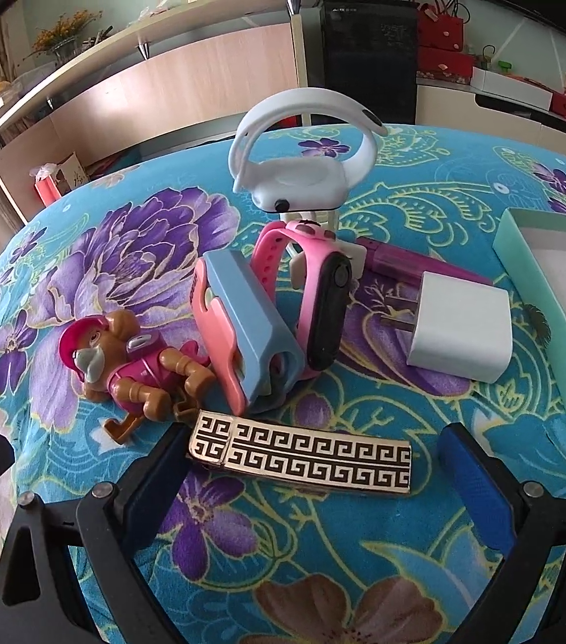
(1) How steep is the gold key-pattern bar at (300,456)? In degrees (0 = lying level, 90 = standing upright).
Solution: 4 degrees.
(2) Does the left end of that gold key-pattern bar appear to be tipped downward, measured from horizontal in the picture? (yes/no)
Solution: No.
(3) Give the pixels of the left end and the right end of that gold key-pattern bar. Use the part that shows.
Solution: (190,433) and (413,468)
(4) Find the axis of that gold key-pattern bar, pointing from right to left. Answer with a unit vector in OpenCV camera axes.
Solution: x=-0.98, y=-0.12, z=0.18
